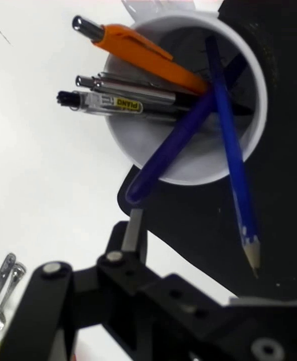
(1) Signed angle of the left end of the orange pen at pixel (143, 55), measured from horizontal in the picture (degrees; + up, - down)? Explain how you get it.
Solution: Ends: left (73, 18); right (207, 88)
Result: 28
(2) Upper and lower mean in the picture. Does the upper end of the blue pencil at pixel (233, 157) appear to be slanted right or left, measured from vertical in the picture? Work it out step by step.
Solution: Ends: upper (210, 36); lower (257, 276)
Result: Left
